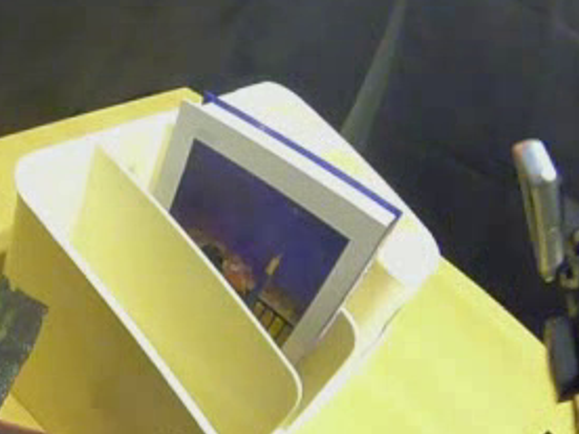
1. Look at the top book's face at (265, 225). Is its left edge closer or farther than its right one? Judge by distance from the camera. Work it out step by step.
Normal (right, down, forward): (-0.51, 0.26, -0.82)
Result: Farther.
